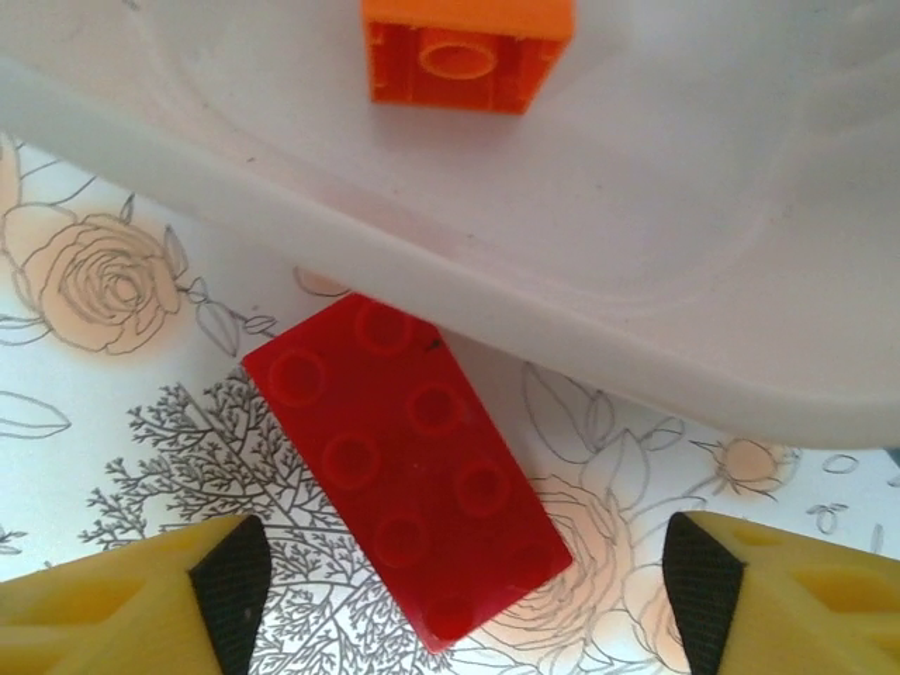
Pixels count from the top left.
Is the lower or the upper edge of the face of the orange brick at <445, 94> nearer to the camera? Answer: upper
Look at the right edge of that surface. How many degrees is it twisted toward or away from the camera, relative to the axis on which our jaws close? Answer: 3 degrees toward
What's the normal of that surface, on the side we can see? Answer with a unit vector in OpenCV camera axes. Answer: [-0.04, 1.00, -0.07]
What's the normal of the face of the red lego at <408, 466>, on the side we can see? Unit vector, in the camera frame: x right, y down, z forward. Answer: [0.14, 0.03, -0.99]
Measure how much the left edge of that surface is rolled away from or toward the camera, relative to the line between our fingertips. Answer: 9 degrees toward
